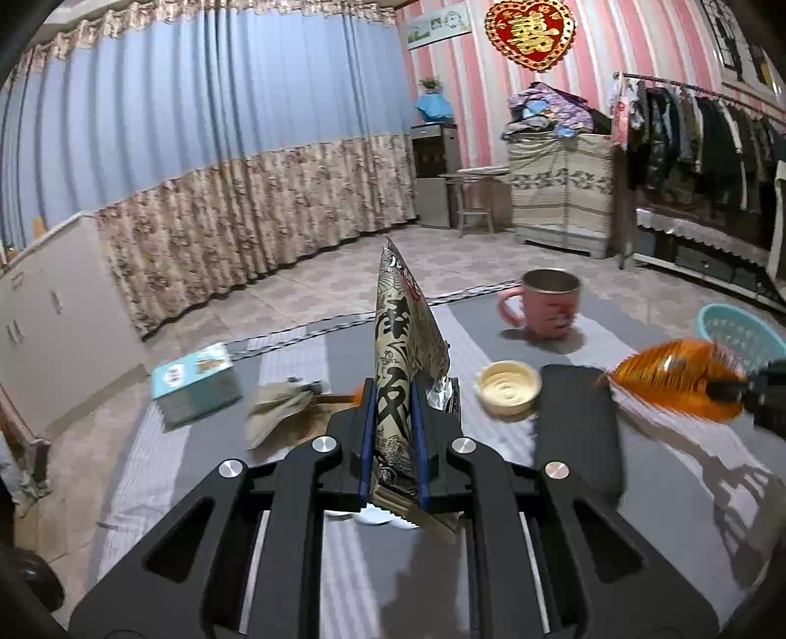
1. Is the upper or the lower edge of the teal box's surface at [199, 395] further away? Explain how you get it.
Normal (right, down, forward): [0.62, 0.29, -0.73]
Result: the lower edge
